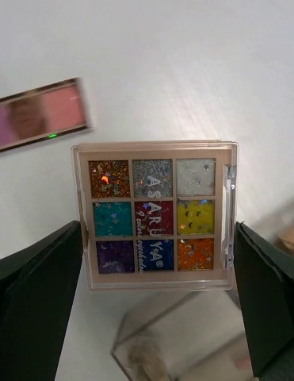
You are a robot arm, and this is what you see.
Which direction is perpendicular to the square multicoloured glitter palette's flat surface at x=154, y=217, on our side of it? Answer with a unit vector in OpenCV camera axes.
(-0.04, 0.28, -0.96)

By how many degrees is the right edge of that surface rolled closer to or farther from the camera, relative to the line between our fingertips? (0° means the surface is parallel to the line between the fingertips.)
farther from the camera by 3 degrees

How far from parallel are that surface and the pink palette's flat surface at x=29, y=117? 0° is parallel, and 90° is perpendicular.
16 degrees

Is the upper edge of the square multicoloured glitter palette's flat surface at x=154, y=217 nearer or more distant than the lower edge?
nearer

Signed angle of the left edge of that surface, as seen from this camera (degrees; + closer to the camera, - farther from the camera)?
-1

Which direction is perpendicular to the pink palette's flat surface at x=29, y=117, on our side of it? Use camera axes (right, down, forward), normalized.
(-0.07, 0.01, -1.00)

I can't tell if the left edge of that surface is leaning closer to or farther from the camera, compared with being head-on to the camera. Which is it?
farther from the camera

